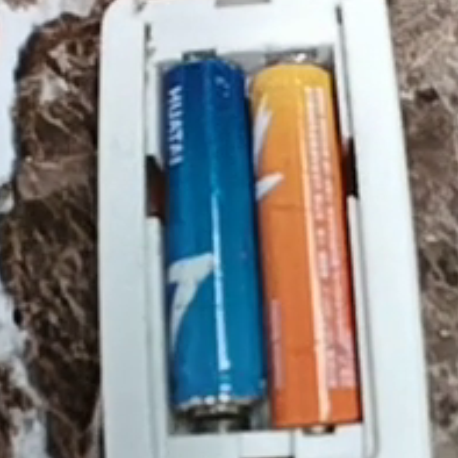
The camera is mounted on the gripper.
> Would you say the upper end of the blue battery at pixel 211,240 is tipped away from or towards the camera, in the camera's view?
Away
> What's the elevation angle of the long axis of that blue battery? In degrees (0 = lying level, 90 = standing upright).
2 degrees
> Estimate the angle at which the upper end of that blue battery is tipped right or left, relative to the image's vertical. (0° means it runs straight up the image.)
3 degrees left
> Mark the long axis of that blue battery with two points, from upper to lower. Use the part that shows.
203,58 and 222,422
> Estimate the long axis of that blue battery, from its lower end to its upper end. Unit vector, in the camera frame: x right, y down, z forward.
(-0.06, -0.94, 0.35)
